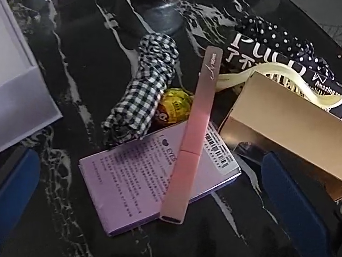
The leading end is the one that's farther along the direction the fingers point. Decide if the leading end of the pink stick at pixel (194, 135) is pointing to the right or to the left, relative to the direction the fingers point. To the right
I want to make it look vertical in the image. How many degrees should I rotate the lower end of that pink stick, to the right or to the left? Turn it 14° to the right
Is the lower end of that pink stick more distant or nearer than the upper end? Nearer
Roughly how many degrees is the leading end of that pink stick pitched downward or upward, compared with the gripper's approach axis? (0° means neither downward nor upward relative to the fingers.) 33° upward
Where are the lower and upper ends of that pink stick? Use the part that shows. (170, 222) and (215, 47)
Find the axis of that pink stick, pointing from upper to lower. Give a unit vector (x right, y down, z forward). x=-0.25, y=0.83, z=-0.50
